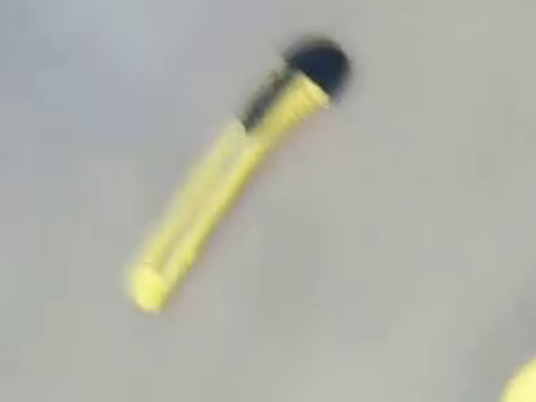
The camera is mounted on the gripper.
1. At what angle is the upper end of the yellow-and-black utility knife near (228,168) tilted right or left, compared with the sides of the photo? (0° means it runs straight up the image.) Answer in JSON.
{"direction": "right", "degrees": 38}
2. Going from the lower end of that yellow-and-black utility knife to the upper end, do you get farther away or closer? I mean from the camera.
Closer
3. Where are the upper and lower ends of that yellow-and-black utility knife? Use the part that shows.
(337,43) and (131,302)
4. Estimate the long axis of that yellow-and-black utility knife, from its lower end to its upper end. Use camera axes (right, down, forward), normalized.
[0.62, -0.76, -0.19]
